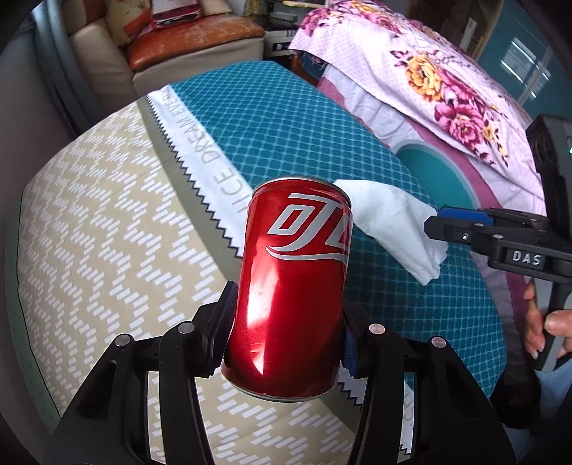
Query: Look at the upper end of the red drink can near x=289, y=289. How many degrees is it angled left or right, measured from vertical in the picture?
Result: Right by 6°
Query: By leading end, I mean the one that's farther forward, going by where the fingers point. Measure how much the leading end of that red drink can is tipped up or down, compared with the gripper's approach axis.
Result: Up by 59°
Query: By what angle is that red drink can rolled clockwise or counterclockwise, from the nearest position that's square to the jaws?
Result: Clockwise by 7°
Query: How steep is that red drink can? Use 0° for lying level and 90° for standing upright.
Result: 8°
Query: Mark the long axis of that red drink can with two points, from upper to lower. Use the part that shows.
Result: x=299, y=175 and x=277, y=401
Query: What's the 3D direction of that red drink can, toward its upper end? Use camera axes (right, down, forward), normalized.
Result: x=0.09, y=-0.96, z=0.27
